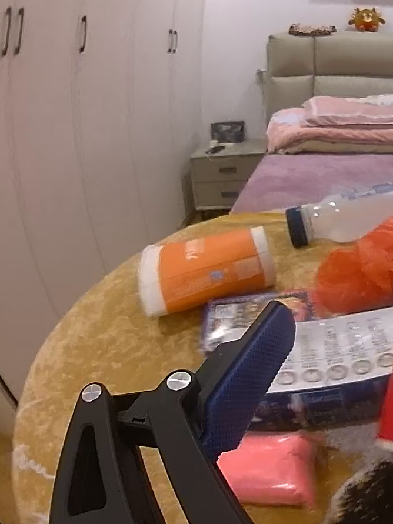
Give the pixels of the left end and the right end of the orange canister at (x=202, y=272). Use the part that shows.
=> (x=136, y=292) and (x=270, y=251)
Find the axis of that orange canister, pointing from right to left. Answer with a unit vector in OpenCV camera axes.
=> x=-0.96, y=0.28, z=0.05
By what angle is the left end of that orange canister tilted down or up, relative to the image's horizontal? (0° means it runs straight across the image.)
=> Down by 17°
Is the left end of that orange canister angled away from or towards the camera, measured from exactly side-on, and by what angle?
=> Away by 2°
